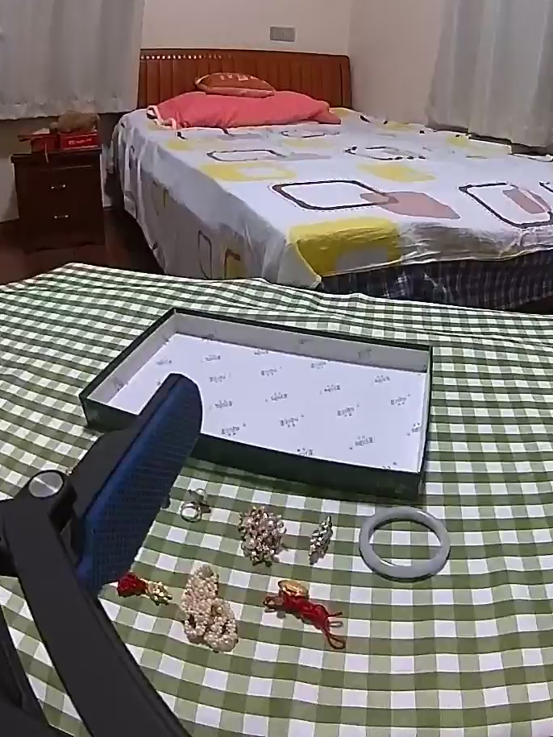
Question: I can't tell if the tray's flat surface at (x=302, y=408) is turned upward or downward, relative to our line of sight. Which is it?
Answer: up

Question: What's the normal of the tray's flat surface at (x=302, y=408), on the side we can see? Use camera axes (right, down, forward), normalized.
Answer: [-0.02, -0.82, -0.57]

